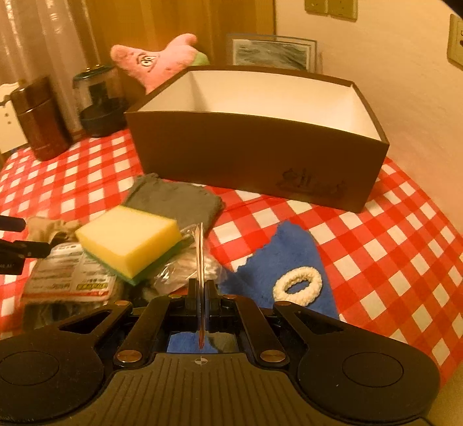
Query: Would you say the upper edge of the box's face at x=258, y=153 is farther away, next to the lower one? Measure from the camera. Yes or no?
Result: No.
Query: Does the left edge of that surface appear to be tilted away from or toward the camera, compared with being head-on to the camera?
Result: Away from the camera.
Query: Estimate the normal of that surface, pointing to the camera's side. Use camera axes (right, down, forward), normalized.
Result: [-0.26, 0.73, -0.63]
